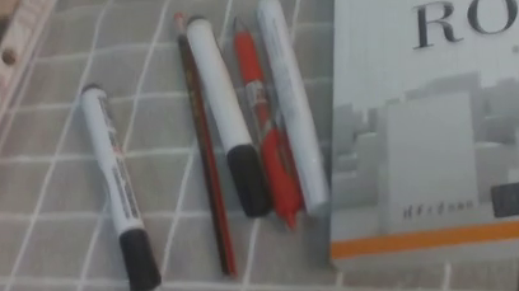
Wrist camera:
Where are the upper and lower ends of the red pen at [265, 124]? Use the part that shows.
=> [236, 19] and [295, 227]
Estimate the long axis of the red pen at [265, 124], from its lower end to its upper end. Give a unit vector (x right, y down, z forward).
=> x=-0.21, y=-0.78, z=0.59
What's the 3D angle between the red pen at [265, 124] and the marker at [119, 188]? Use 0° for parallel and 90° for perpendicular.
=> 9°.
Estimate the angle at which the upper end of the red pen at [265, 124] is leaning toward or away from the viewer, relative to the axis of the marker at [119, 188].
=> Toward the viewer by 3°.
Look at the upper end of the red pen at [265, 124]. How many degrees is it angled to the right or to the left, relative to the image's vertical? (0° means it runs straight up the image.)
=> To the left by 16°.
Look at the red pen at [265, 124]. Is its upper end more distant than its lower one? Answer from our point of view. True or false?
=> True.
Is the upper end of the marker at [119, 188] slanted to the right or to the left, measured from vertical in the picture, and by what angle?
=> To the left by 17°.
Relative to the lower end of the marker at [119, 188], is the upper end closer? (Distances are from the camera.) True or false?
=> False.
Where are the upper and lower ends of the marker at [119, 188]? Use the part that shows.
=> [88, 85] and [149, 290]
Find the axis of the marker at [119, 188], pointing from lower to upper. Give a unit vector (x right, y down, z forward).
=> x=-0.33, y=-0.69, z=0.64
